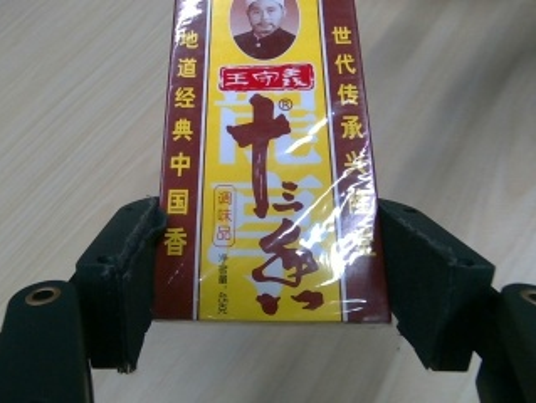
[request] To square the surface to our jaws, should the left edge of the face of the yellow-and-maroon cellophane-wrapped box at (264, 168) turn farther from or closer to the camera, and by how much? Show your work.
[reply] Normal (right, down, forward): x=0.04, y=-0.27, z=-0.96
Line between the fingertips: x=1.00, y=0.00, z=0.09
Result: turn it 3° closer to the camera
